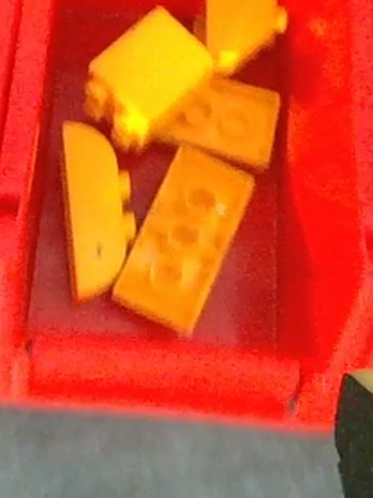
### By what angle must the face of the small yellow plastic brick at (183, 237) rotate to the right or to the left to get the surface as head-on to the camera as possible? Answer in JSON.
{"turn": "left", "degrees": 12}

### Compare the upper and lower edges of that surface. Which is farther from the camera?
upper

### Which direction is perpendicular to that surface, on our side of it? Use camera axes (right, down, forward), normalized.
(0.21, -0.29, -0.93)

